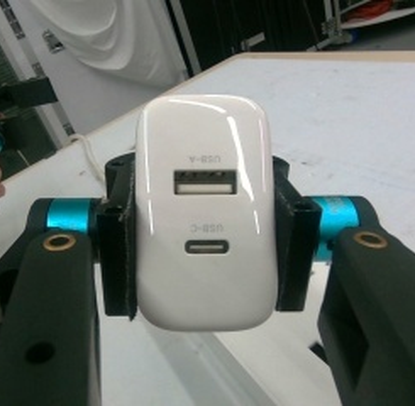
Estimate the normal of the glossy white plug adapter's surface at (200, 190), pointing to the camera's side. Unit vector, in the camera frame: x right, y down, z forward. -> x=0.06, y=-0.13, z=-0.99
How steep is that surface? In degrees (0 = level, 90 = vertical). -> 52 degrees
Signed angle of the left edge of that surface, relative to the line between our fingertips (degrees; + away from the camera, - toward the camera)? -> 3
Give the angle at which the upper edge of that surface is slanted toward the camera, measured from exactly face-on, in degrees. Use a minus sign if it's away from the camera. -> -9
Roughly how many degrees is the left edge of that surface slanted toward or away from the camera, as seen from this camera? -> toward by 3 degrees
